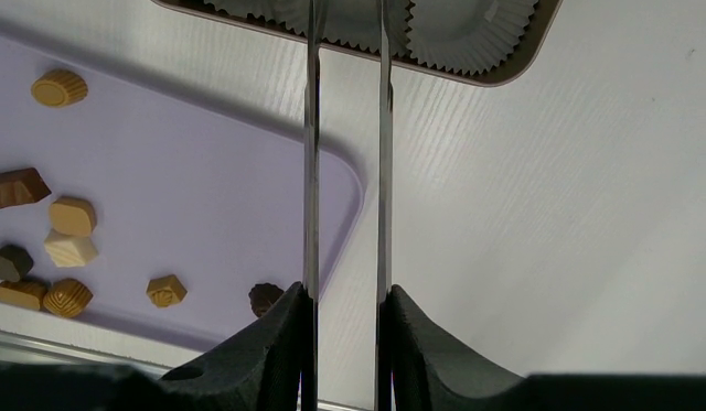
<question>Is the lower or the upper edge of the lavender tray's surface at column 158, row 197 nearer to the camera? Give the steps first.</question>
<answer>Normal (right, down, forward): [0.00, 0.52, -0.85]
Result: upper</answer>
